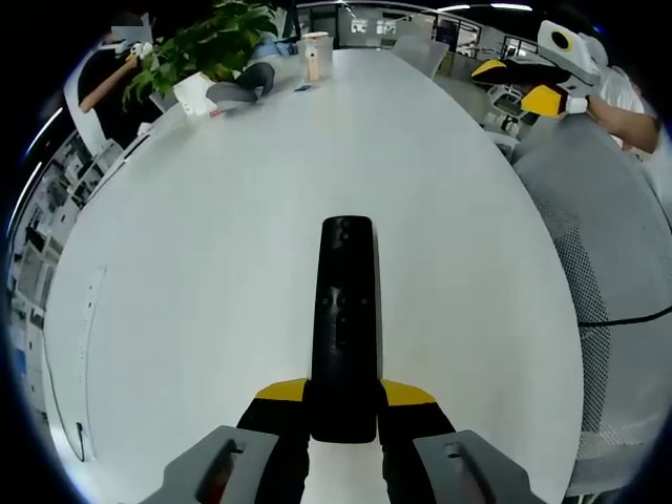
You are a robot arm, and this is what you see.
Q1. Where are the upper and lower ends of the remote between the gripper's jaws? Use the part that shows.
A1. (348,216) and (344,442)

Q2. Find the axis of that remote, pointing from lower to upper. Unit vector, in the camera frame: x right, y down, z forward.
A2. [0.04, -0.86, 0.51]

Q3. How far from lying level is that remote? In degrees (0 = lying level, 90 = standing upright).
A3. 1°

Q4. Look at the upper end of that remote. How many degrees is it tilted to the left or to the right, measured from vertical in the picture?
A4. right by 1°

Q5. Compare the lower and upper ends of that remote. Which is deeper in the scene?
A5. upper

